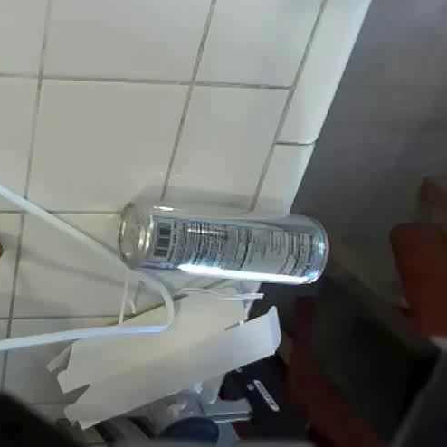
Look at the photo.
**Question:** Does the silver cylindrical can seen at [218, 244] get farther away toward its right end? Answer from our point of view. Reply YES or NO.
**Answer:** YES

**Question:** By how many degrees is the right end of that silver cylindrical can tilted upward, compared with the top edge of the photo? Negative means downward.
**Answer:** -7

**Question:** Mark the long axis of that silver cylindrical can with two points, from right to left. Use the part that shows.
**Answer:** [327, 257] and [118, 232]

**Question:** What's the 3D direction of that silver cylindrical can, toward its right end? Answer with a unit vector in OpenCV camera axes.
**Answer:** x=0.88, y=0.12, z=0.47

